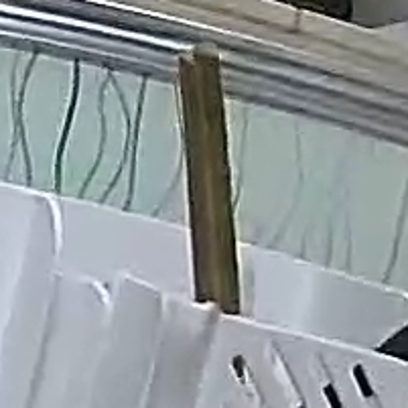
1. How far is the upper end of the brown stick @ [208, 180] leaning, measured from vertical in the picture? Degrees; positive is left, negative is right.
5
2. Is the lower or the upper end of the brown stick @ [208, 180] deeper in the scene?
lower
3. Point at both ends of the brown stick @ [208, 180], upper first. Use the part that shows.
[196, 49] and [217, 311]
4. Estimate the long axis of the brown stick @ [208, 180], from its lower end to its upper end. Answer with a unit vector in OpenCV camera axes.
[-0.05, -0.83, -0.55]
